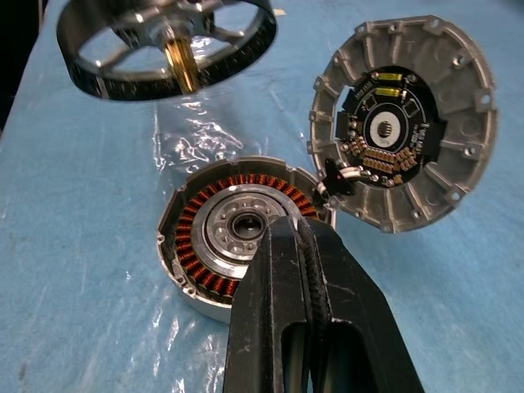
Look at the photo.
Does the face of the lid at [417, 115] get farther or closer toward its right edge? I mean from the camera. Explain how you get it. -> Normal (right, down, forward): (-0.84, 0.13, -0.52)
Result: Closer.
